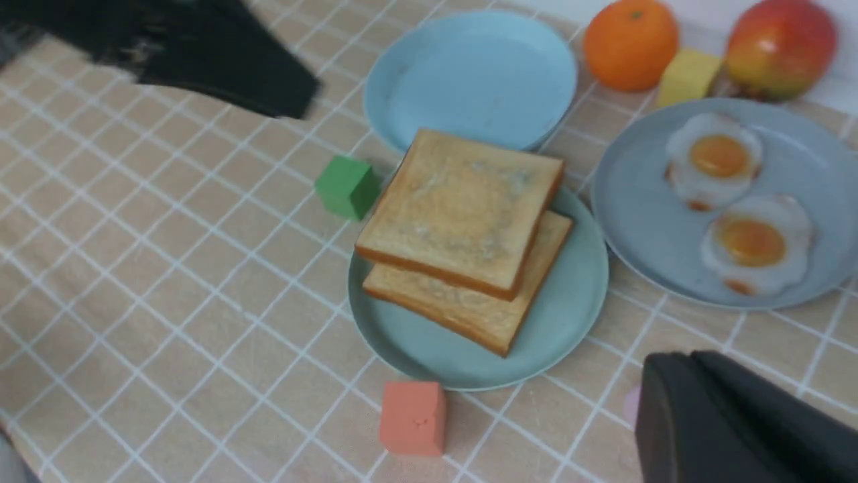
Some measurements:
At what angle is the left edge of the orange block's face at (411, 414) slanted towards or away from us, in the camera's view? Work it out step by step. Normal (right, down, forward): [-0.19, -0.52, -0.84]
Result: away from us by 13°
